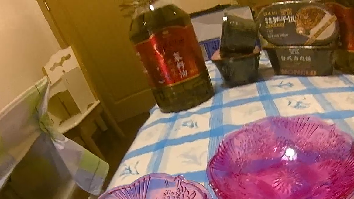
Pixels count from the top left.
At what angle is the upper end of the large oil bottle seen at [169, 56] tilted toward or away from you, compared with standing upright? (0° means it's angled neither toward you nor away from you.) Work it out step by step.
Ends: upper [150, 4]; lower [188, 109]
Axis, lower to upper (right, down, forward): (-0.32, -0.92, -0.24)
Up: (-0.37, -0.88, -0.31)
Result: 4 deg away
